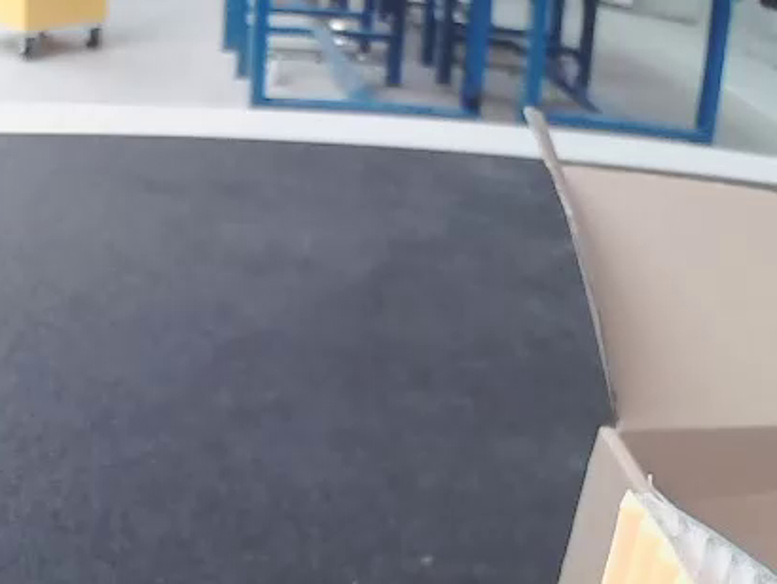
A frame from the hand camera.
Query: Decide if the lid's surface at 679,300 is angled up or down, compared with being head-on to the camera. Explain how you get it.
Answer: Normal (right, down, forward): [0.22, -0.57, -0.79]
Result: Up
